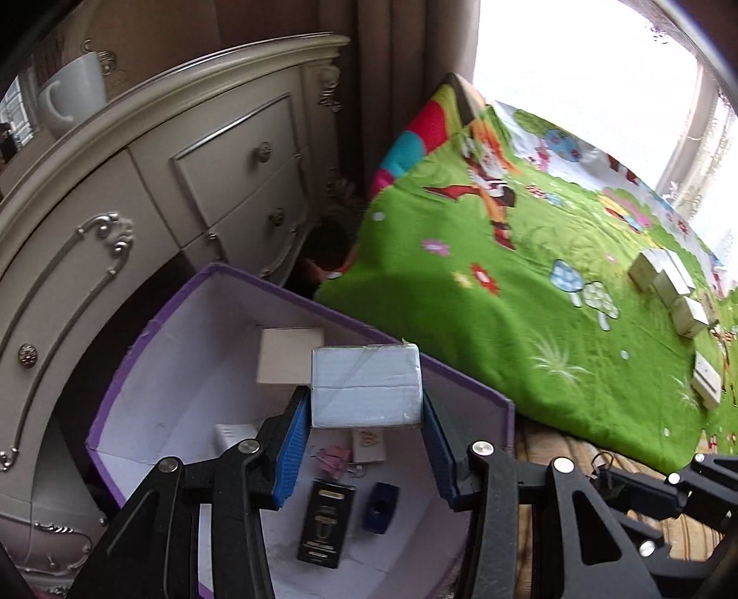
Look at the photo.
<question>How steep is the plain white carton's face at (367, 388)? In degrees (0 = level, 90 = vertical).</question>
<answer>10°</answer>
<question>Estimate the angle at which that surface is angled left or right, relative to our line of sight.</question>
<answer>Right by 7°</answer>
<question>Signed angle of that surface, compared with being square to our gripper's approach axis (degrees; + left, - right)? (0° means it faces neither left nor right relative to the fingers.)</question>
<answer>-7</answer>
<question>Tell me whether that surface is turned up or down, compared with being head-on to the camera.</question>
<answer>Up</answer>
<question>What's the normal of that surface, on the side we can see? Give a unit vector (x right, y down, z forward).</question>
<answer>x=0.12, y=-0.47, z=-0.88</answer>
